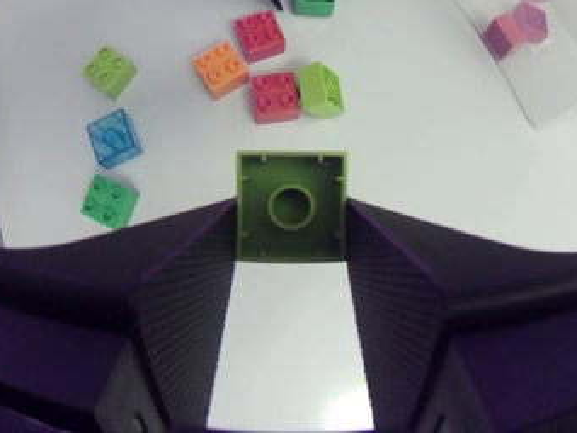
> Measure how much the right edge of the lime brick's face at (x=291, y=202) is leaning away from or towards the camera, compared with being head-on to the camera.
1° towards.
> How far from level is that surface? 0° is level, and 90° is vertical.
12°.
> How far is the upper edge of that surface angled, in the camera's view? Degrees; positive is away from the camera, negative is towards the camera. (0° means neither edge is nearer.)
-4
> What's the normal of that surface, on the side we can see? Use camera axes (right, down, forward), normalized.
(-0.02, 0.10, -0.99)
